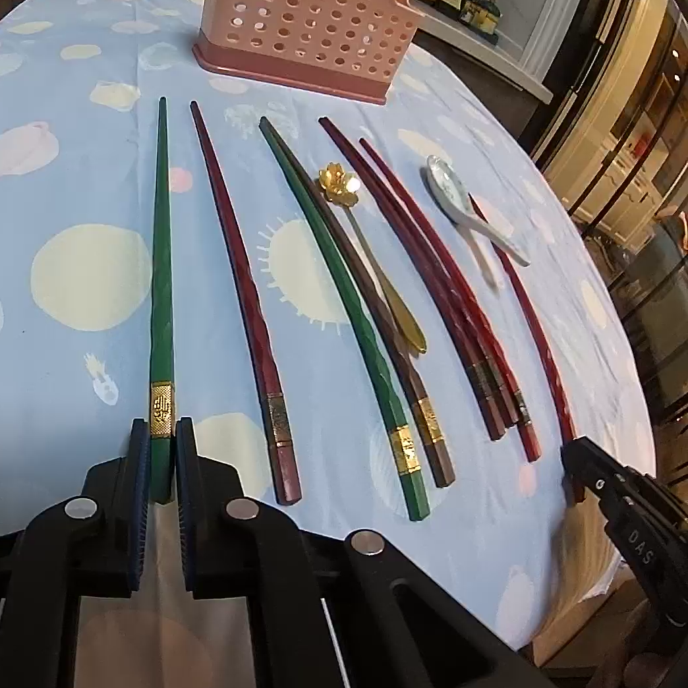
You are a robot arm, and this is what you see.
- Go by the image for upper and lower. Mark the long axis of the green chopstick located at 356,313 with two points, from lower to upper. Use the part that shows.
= 420,520 and 258,119
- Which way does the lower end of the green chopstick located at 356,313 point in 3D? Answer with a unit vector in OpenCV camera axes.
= (0.33, 0.88, -0.34)
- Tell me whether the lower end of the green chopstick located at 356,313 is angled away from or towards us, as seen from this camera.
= Towards
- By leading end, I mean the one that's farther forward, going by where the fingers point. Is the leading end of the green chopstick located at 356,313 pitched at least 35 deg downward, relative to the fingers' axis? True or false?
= False
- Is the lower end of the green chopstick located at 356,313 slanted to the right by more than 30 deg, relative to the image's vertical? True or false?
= False
